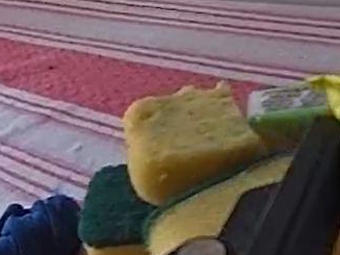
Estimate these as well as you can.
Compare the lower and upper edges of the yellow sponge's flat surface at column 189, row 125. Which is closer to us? Lower.
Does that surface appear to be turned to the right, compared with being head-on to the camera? No.
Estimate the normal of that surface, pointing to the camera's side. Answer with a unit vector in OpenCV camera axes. x=-0.18, y=-0.90, z=-0.39
